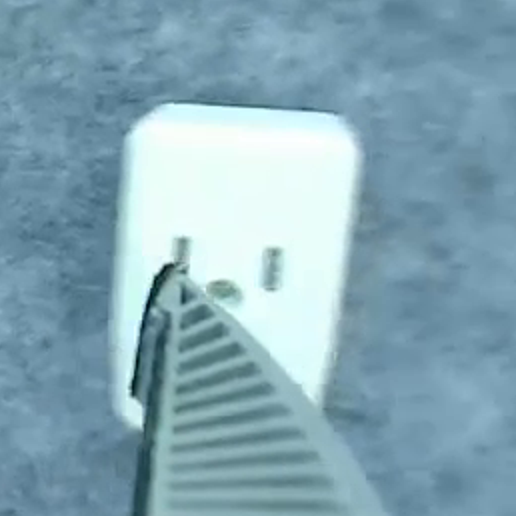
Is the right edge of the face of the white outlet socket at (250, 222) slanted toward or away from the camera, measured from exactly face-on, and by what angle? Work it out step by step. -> Normal (right, down, forward): [-0.05, 0.28, -0.96]
Result: 3 deg toward
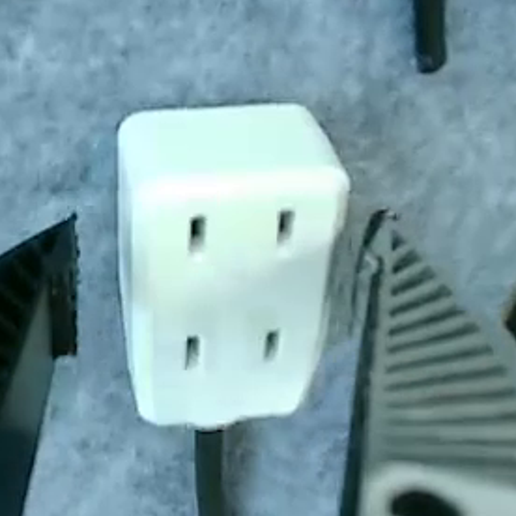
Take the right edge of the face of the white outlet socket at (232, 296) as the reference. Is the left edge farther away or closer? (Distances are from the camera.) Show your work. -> Normal (right, down, forward): [0.23, 0.63, -0.74]
Result: Closer
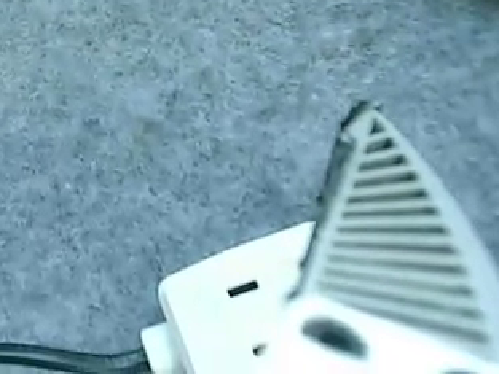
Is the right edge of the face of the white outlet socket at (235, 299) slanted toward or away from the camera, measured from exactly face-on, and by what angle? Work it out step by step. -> Normal (right, down, forward): [-0.01, -0.26, -0.96]
Result: 1 deg toward
